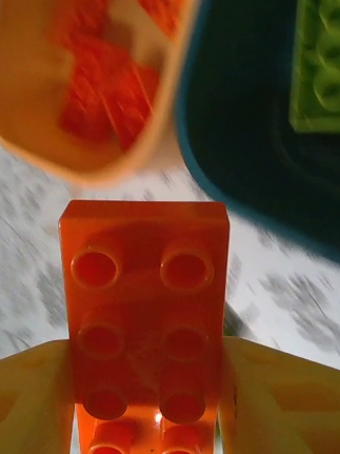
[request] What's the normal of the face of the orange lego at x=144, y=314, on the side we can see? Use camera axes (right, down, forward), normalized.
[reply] (0.05, 0.33, -0.94)
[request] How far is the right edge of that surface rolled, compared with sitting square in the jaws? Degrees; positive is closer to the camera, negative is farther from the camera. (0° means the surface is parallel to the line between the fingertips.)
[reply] 1
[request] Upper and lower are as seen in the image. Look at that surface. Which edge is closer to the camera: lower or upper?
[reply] upper
